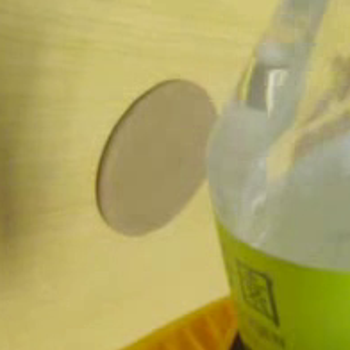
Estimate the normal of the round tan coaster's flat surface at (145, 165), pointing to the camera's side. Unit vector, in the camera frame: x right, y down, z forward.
x=0.79, y=0.34, z=-0.52
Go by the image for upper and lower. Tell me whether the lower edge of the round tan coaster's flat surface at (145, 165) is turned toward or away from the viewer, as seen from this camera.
Away from the viewer.
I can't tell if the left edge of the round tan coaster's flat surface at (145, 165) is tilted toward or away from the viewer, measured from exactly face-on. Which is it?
Toward the viewer.
